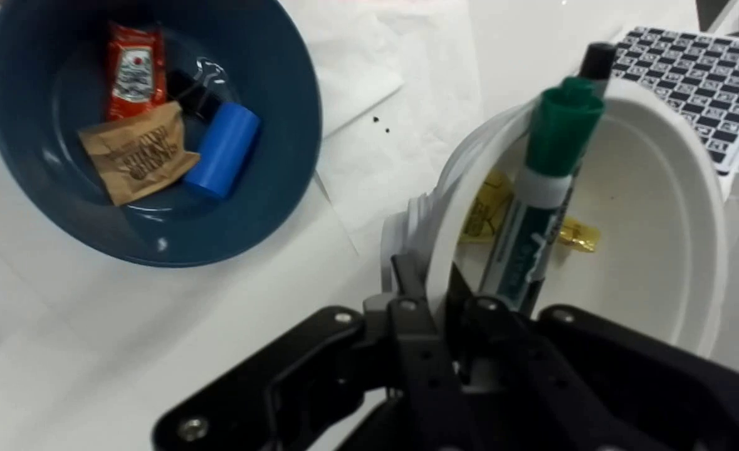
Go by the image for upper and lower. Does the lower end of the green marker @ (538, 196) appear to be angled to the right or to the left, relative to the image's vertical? to the left
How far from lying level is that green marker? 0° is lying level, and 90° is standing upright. 27 degrees
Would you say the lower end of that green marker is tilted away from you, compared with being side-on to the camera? yes
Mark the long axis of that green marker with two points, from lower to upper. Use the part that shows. (498, 303) and (582, 78)
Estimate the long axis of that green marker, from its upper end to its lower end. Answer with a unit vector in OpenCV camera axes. x=-0.11, y=0.82, z=0.56
